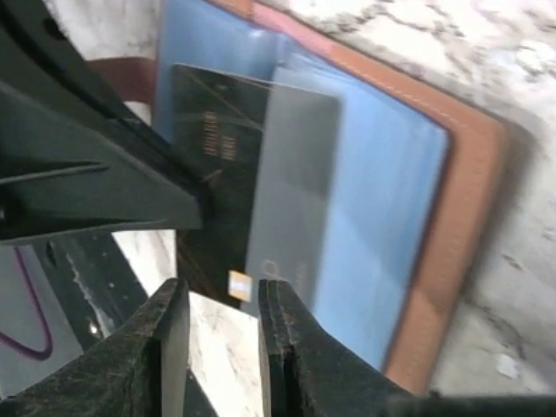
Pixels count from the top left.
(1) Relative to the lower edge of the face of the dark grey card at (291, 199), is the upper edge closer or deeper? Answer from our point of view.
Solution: closer
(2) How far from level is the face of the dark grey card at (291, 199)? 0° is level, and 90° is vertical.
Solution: 17°
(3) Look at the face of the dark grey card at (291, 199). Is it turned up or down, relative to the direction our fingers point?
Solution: up
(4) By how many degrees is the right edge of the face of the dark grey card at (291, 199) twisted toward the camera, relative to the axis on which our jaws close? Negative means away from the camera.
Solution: 37
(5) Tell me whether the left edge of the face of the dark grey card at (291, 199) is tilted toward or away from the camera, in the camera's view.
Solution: away
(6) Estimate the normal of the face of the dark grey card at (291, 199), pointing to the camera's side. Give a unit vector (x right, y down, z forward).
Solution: (-0.56, 0.31, -0.76)
